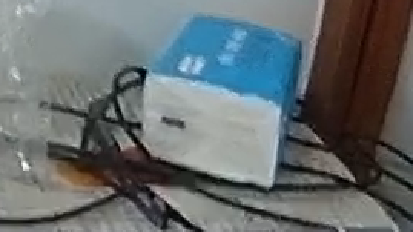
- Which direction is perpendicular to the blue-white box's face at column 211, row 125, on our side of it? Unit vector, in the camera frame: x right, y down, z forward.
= x=-0.18, y=0.30, z=-0.94
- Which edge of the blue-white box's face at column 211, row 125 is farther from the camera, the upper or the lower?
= The lower edge.
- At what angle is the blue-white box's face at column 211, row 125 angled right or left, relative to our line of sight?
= 11 degrees left.
